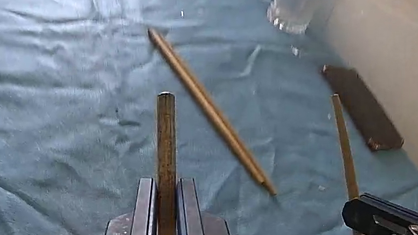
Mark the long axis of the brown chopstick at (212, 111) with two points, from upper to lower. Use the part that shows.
(150, 28) and (273, 196)
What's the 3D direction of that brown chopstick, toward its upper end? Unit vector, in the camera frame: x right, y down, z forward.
[-0.52, -0.73, 0.45]
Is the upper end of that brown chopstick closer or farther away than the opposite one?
Farther away.
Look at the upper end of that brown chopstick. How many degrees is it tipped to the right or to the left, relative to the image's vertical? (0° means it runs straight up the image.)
To the left by 36 deg.
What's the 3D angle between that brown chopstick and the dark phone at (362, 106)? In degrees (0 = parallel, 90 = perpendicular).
16 deg.
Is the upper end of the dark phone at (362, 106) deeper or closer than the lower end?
Deeper.
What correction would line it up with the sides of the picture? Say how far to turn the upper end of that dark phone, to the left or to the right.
Turn it to the right by 35 deg.
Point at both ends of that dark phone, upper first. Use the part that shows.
(329, 61) and (393, 153)
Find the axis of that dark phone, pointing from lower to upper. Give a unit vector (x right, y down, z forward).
[-0.29, -0.74, 0.60]
